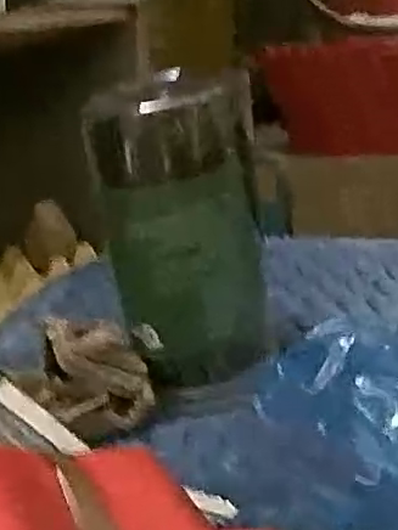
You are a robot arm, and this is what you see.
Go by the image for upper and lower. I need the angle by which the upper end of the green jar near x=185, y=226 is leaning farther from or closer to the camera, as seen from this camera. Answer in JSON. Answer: {"direction": "closer", "degrees": 21}
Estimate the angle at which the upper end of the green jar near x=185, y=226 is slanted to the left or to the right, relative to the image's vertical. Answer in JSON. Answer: {"direction": "left", "degrees": 7}
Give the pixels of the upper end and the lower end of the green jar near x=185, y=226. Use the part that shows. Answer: x=170, y=72 and x=208, y=383
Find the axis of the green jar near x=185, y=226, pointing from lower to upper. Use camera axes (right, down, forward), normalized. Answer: (-0.14, -0.91, -0.39)
